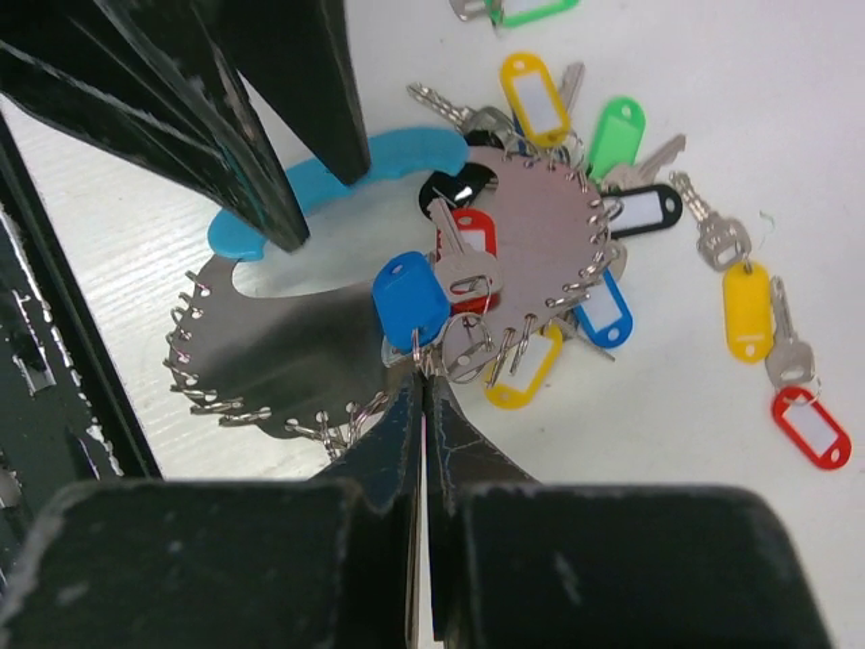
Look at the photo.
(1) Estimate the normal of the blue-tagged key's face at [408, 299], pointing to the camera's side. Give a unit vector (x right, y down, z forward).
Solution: x=-0.38, y=-0.55, z=-0.74
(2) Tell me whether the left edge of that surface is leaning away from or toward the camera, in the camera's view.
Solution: away from the camera
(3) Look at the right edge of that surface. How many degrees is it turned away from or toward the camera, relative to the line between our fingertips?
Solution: toward the camera by 22°
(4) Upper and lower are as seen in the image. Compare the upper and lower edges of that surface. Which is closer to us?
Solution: the lower edge
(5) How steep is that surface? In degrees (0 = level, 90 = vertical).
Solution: 44°
